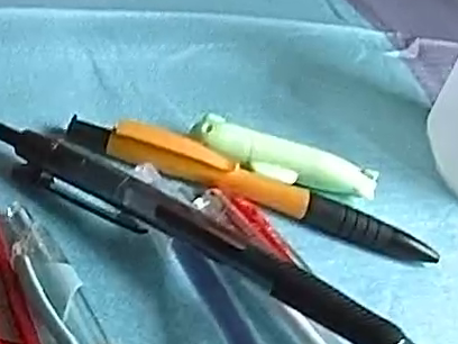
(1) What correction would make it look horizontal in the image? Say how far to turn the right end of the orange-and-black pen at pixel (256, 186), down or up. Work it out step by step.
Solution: Ends: right (437, 263); left (69, 120)
Result: turn it up by 21 deg
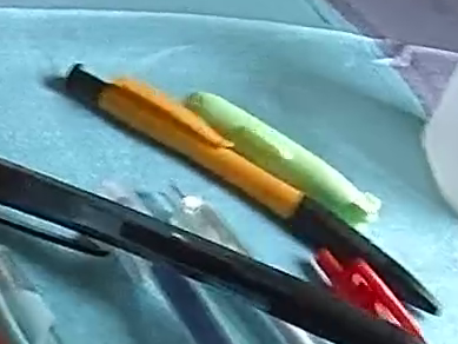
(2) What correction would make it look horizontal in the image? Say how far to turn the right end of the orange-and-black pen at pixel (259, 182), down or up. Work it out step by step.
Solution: Ends: right (436, 311); left (69, 71)
Result: turn it up by 33 deg
